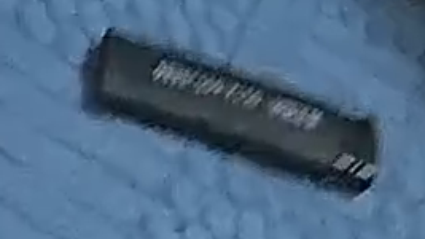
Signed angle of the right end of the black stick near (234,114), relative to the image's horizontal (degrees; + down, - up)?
19
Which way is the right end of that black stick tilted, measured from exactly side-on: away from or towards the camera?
away from the camera
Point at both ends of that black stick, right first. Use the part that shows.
(381,167) and (85,64)
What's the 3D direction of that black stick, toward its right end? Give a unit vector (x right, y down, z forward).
(0.93, 0.30, 0.19)
